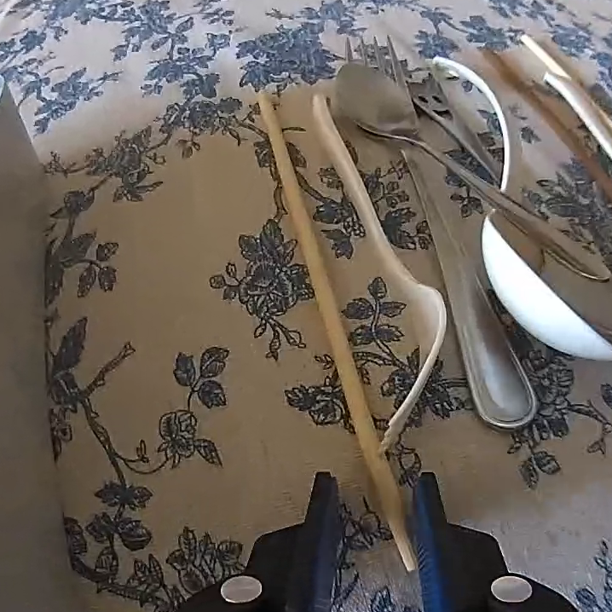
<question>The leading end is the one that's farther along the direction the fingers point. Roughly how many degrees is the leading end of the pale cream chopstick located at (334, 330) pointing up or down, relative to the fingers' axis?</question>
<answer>49° up</answer>
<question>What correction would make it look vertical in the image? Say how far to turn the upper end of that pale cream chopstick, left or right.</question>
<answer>turn it 17° right</answer>
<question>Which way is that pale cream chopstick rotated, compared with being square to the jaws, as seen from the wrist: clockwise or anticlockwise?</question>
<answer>anticlockwise</answer>
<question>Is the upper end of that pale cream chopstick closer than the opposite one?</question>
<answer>no</answer>
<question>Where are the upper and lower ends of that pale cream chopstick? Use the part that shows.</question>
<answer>(262, 89) and (411, 570)</answer>
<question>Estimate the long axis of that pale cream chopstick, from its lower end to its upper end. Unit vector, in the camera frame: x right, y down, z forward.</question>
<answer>(-0.23, -0.81, 0.53)</answer>
